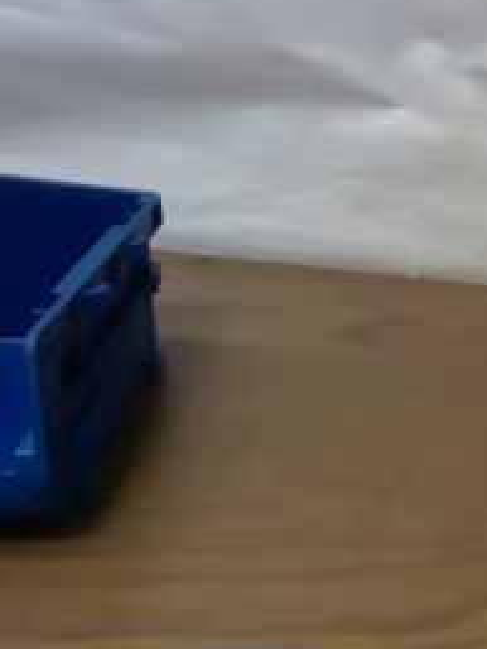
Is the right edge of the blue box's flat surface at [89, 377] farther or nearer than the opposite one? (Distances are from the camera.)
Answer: farther
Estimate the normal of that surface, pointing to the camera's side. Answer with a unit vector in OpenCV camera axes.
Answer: x=0.98, y=0.07, z=-0.16
